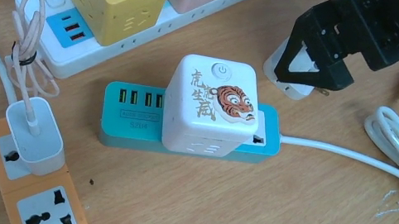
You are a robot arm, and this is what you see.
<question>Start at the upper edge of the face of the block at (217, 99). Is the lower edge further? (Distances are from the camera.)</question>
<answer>no</answer>
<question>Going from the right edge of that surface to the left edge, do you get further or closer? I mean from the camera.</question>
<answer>closer</answer>
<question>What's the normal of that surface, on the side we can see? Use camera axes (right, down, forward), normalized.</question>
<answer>(0.32, -0.40, -0.86)</answer>
